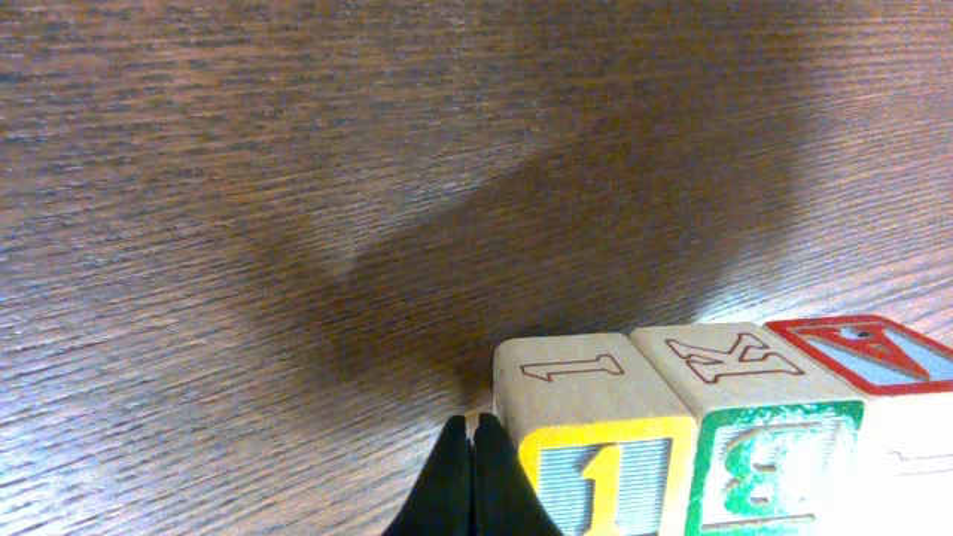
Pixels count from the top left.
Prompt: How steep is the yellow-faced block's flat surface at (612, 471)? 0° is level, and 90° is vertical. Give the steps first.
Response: Normal (right, down, forward): x=0.06, y=0.26, z=-0.96
Up: x=0.41, y=0.28, z=-0.87
Result: 21 deg

